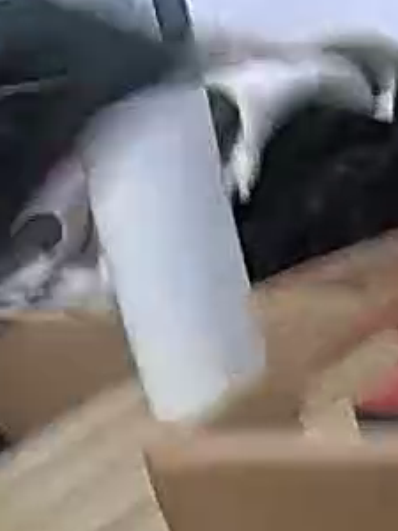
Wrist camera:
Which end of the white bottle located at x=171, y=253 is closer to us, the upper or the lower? Upper
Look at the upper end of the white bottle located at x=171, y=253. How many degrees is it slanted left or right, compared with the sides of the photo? 12° left
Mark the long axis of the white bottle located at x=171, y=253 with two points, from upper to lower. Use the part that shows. x=141, y=90 and x=208, y=417
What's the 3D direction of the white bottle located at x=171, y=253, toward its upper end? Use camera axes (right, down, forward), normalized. (-0.23, -0.95, -0.20)
